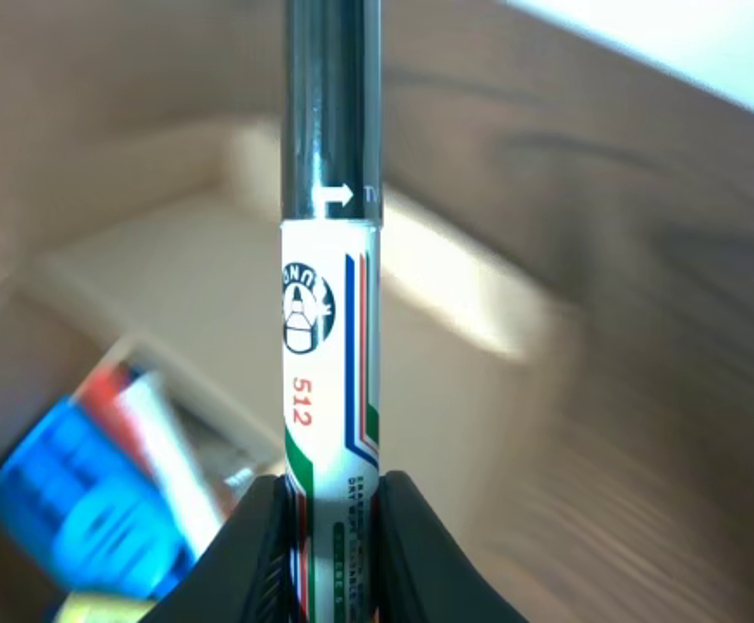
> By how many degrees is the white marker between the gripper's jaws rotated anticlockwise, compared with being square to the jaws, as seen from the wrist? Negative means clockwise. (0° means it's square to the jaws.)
0
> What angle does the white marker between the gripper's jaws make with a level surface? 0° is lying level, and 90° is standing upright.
19 degrees.
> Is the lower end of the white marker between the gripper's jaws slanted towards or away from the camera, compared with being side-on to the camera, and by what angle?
4 degrees away.
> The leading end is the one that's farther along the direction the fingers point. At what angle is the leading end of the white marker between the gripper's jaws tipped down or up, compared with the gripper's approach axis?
68 degrees up.
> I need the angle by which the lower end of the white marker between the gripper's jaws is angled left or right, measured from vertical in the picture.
0 degrees.
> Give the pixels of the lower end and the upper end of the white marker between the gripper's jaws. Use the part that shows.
(332, 622) and (331, 0)
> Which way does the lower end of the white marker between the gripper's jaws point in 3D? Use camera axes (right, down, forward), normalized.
x=0.00, y=1.00, z=0.05
